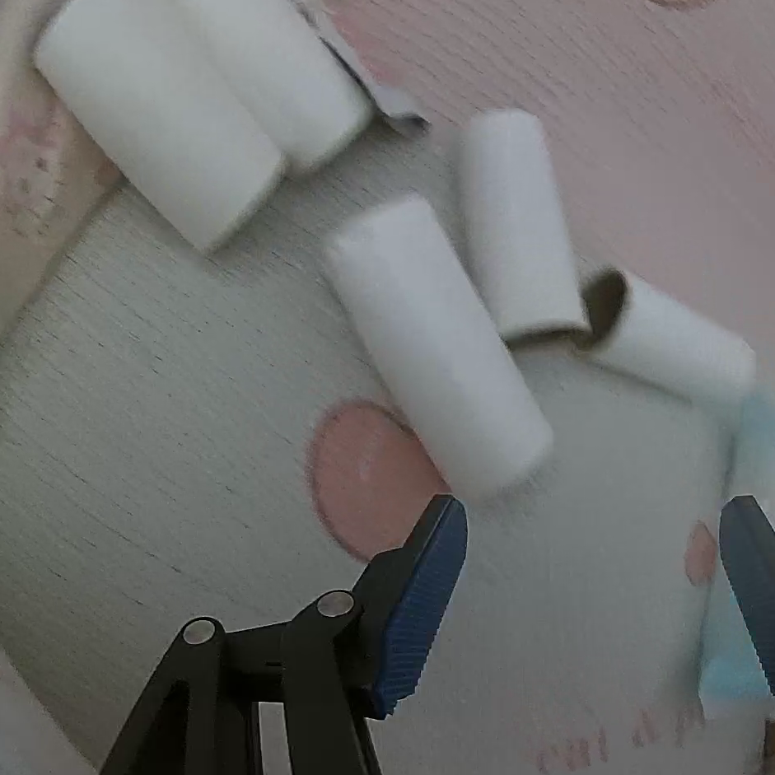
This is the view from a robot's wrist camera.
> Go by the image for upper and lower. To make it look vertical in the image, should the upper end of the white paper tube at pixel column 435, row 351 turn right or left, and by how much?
Turn it 30° right.
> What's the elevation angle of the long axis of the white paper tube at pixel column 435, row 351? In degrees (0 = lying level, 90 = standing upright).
5°.
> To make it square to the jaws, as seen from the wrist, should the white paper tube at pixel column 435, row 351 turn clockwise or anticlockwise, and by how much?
Turn it 28° clockwise.
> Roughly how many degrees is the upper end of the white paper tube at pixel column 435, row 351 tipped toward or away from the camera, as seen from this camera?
3° toward the camera.
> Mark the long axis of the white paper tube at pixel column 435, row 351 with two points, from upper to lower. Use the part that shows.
column 362, row 215 and column 516, row 483
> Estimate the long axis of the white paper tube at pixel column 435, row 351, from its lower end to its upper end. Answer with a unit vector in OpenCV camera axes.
x=-0.53, y=-0.85, z=-0.06
